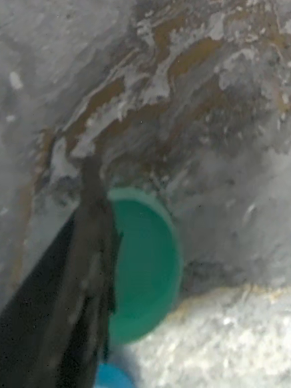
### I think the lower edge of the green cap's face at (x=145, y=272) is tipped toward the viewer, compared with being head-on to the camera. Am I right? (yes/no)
no

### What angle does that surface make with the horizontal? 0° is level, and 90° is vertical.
6 degrees

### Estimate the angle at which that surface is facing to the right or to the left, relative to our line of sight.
1 degree left

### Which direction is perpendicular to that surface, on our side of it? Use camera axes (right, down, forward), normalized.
x=-0.03, y=0.27, z=-0.96

